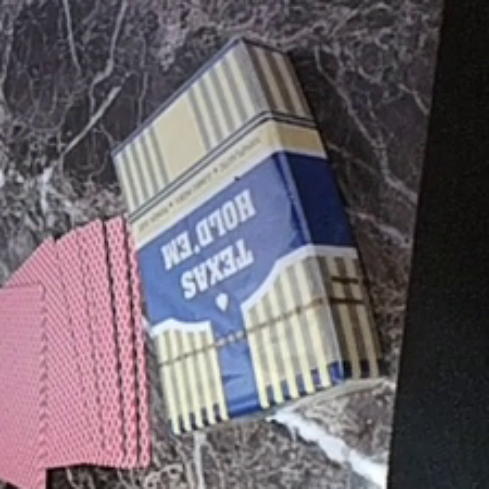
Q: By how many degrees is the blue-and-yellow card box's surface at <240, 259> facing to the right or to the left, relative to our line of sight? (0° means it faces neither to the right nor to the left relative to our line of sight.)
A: To the left by 45°
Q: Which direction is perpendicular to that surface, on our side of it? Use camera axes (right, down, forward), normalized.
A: x=-0.70, y=-0.04, z=-0.72
